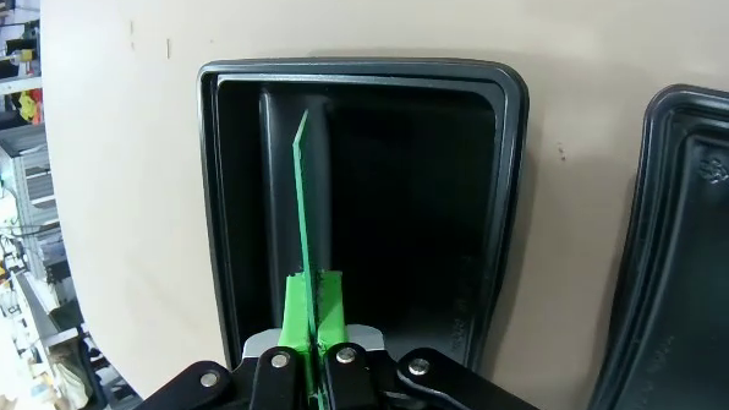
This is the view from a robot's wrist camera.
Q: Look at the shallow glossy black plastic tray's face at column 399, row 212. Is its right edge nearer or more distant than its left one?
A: nearer
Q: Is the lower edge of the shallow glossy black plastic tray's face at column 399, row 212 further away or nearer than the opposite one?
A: further away
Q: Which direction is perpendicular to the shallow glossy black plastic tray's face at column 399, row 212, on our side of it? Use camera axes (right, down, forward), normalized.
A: (-0.57, 0.27, -0.77)
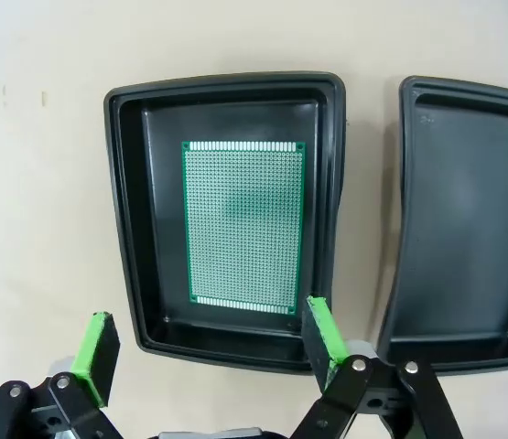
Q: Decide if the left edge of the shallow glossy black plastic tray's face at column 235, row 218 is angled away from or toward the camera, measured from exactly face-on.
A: away from the camera
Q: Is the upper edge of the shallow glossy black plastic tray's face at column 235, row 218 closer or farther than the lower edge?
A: closer
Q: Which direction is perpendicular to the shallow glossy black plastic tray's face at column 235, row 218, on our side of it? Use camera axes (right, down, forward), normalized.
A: (-0.17, 0.28, -0.94)
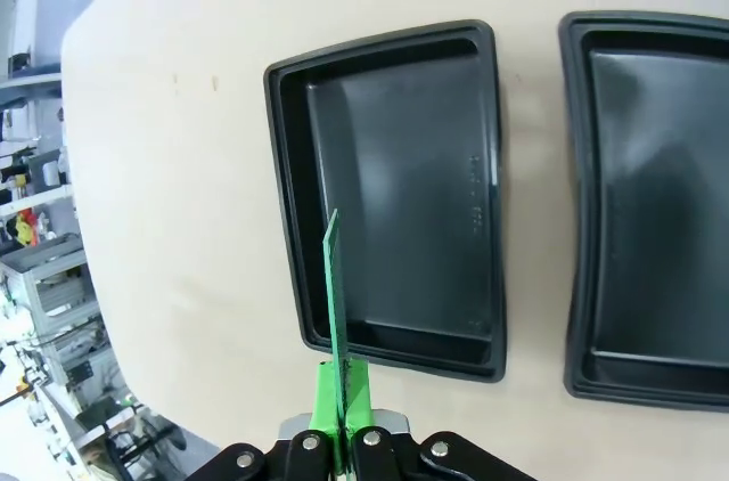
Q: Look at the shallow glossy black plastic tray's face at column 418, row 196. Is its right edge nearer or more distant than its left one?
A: nearer
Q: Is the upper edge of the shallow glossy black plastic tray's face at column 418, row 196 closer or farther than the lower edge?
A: closer
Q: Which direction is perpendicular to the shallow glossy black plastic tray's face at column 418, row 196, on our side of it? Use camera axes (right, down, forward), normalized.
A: (-0.50, 0.25, -0.83)
